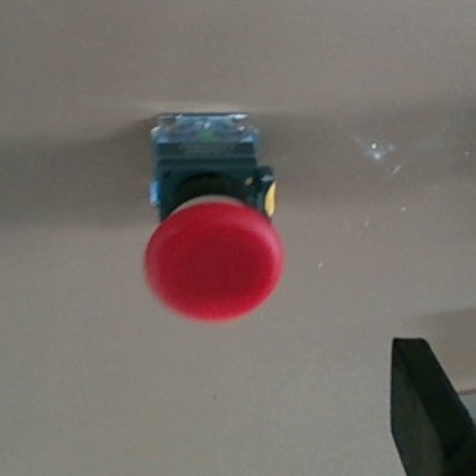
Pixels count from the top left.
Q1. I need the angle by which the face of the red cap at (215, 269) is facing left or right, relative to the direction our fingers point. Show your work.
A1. Normal (right, down, forward): [0.10, 0.49, -0.86]
Fingers: [0.00, -0.29, 0.96]
Result: Right by 5 deg.

